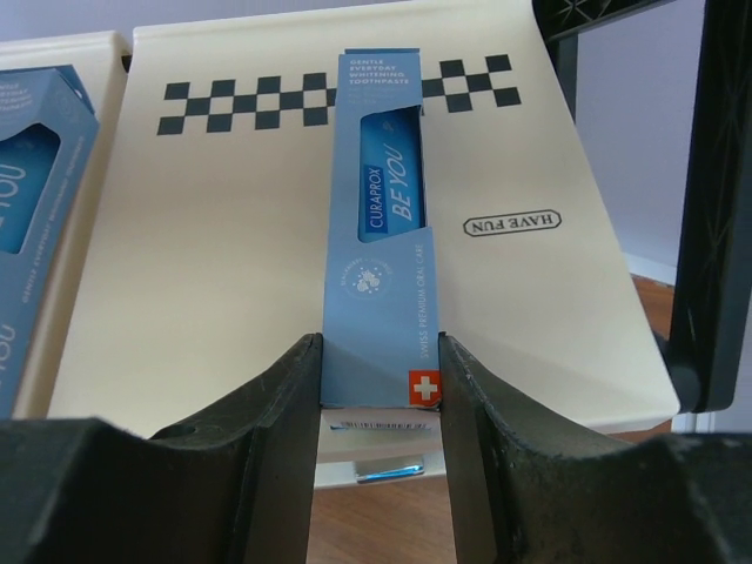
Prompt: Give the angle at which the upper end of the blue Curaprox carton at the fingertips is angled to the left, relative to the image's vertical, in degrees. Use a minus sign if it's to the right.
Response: 2

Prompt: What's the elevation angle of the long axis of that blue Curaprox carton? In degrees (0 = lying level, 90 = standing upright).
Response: 2 degrees

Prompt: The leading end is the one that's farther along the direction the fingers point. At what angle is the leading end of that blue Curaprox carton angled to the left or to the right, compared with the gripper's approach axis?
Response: left by 2 degrees

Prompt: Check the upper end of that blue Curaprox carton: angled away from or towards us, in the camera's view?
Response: away

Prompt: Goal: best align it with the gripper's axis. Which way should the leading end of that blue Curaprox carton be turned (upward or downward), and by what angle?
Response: turn it down by 12 degrees

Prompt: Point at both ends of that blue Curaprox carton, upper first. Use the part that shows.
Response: x=373, y=49 and x=385, y=428

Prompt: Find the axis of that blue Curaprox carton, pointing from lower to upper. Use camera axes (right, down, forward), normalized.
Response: x=-0.02, y=-0.87, z=0.49

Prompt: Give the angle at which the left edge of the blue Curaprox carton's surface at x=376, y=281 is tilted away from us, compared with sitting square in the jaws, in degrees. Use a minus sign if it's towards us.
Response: -1

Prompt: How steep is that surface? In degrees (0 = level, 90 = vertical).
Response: 4 degrees

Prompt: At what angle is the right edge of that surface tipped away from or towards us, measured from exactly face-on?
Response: 0 degrees

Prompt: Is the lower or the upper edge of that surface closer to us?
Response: lower

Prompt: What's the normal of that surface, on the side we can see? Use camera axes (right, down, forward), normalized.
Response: x=0.00, y=-0.47, z=-0.88

